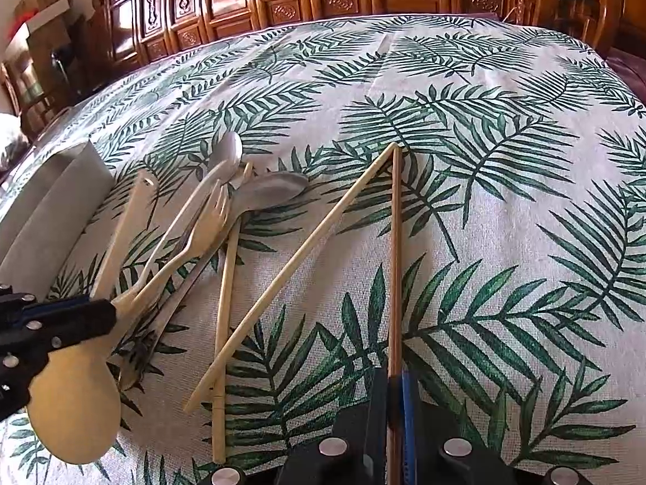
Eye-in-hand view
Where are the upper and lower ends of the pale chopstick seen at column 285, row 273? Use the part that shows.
column 397, row 145 and column 187, row 412
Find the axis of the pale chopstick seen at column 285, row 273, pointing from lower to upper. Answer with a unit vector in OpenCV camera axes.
(0.57, -0.70, 0.44)
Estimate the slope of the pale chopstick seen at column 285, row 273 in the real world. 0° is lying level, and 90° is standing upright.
0°.
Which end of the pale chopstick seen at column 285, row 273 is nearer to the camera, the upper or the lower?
Lower.
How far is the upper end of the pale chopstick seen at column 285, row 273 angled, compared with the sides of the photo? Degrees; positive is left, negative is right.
-38
